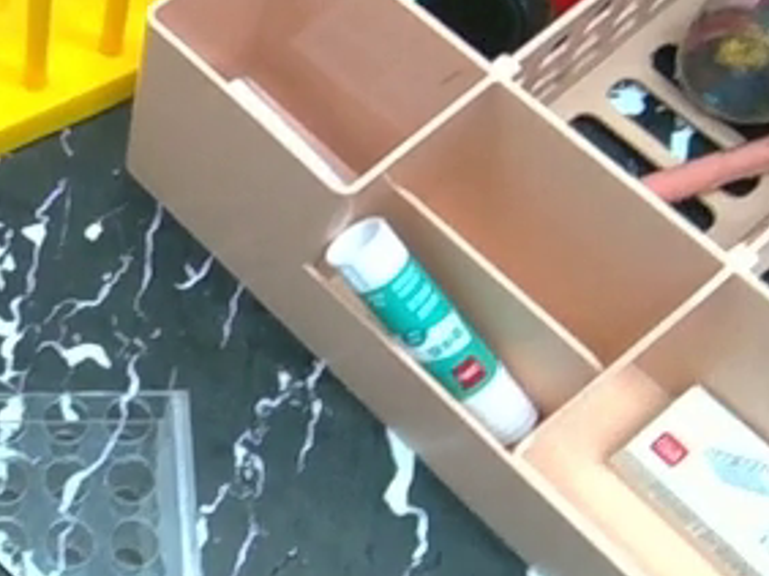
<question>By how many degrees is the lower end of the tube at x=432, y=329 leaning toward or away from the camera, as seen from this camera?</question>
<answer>29 deg away from the camera</answer>
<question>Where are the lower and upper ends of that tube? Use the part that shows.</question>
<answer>x=526, y=434 and x=344, y=229</answer>
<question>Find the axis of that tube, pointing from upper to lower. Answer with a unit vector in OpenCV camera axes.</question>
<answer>(0.58, 0.69, 0.43)</answer>
